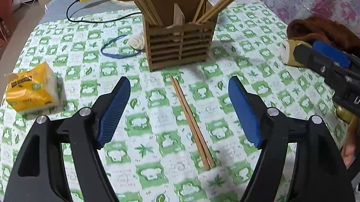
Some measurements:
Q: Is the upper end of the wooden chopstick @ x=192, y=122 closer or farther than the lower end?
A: farther
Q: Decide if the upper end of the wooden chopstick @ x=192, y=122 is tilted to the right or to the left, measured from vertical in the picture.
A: left
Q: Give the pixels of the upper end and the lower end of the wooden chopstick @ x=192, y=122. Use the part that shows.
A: x=172, y=75 and x=212, y=168
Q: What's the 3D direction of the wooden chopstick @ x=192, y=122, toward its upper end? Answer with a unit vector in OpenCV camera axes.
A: x=-0.32, y=-0.83, z=0.46
